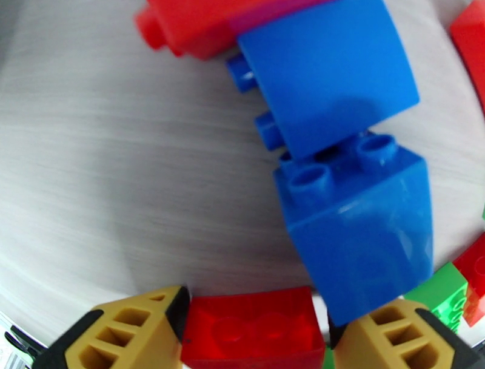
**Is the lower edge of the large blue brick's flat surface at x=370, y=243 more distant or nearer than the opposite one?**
more distant

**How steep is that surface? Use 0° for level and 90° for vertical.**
2°

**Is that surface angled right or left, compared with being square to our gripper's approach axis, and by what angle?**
3° right

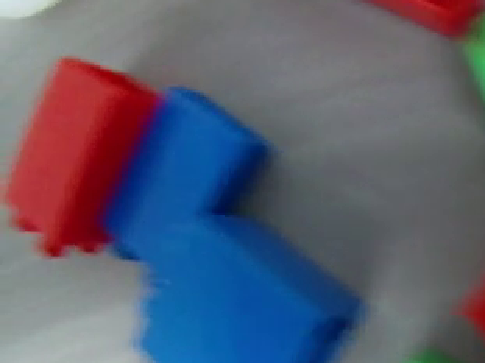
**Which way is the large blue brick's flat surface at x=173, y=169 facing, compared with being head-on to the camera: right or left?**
left

